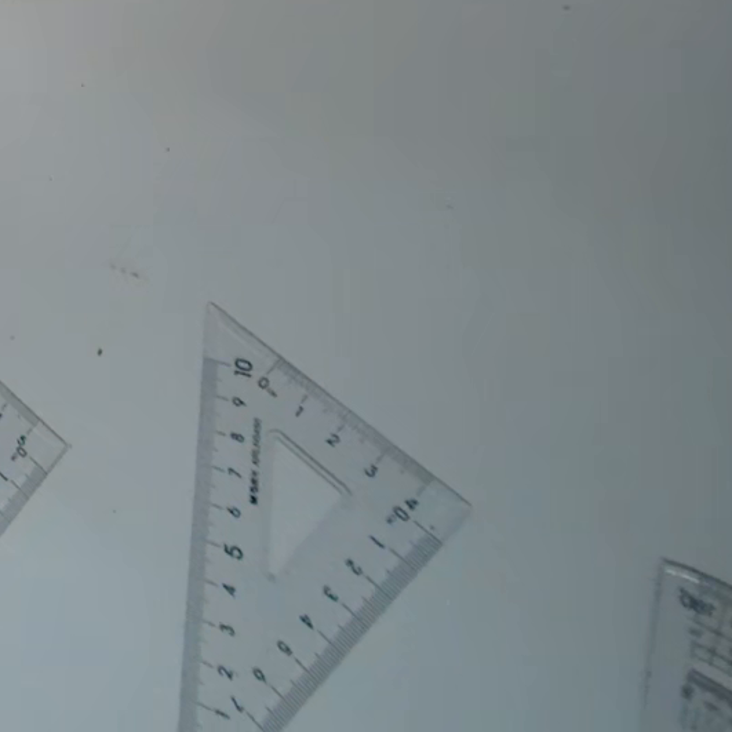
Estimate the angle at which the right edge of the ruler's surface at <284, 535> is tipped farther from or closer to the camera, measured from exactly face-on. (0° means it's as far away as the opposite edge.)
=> Closer by 4 degrees
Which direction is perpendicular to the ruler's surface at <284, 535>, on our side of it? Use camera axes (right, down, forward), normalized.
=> [-0.01, -0.20, -0.98]
